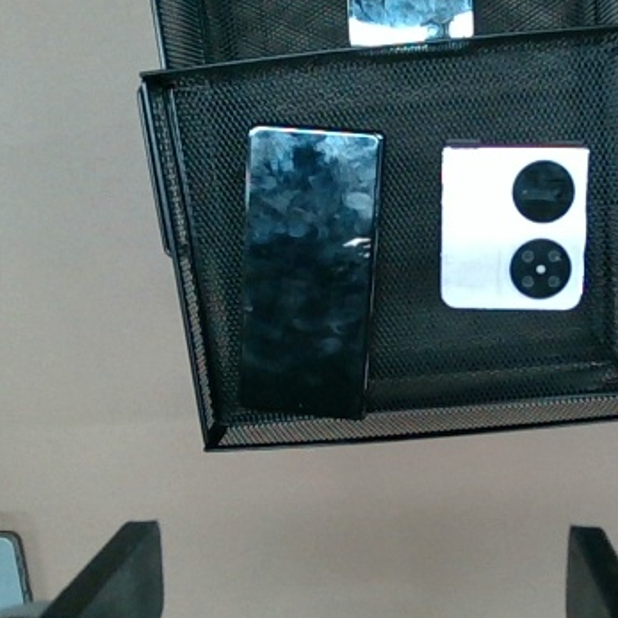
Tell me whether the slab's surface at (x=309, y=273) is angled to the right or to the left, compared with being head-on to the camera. To the left.
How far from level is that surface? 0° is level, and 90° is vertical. 2 degrees.
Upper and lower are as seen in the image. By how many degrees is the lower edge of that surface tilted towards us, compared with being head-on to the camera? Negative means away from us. -11
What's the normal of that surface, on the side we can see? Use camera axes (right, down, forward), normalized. (-0.20, 0.23, -0.95)
